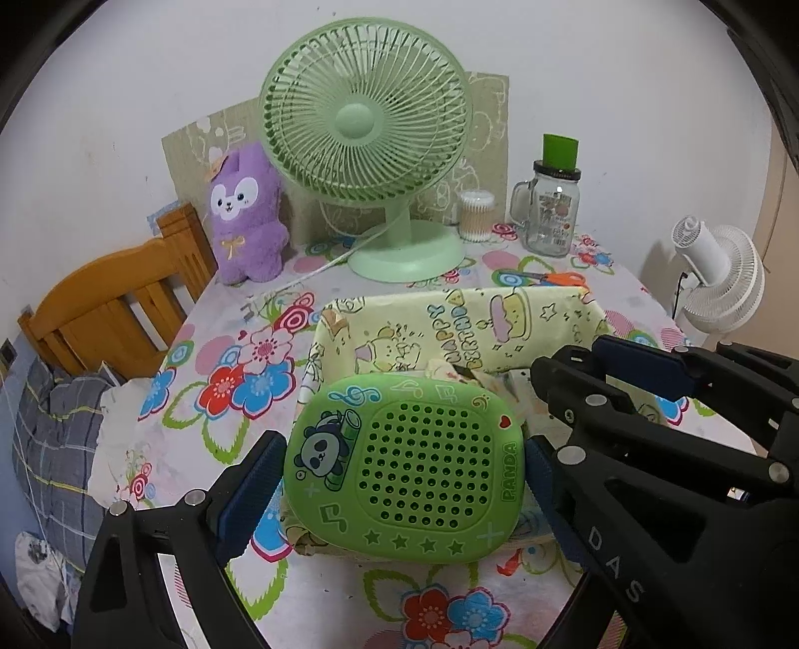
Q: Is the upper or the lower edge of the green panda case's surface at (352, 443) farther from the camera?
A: upper
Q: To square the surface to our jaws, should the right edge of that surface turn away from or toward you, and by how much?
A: turn it away from me by 2°
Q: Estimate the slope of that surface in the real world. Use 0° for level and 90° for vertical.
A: 8°
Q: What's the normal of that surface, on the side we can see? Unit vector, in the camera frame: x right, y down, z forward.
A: (-0.03, -0.67, -0.74)
